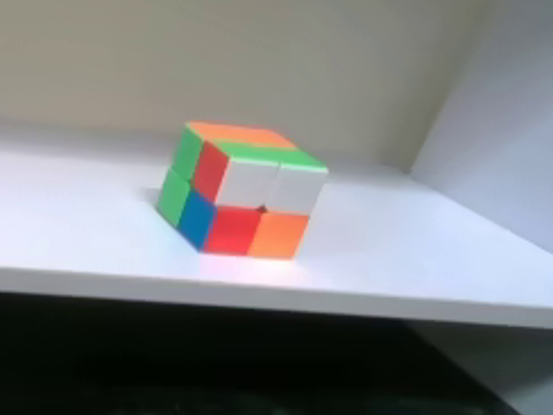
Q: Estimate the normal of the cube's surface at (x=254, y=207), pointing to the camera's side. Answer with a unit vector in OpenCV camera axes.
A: [0.46, 0.39, -0.80]
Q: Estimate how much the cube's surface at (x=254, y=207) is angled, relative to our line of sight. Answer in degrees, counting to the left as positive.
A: -29
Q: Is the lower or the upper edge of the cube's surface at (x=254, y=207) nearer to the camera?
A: The upper edge.
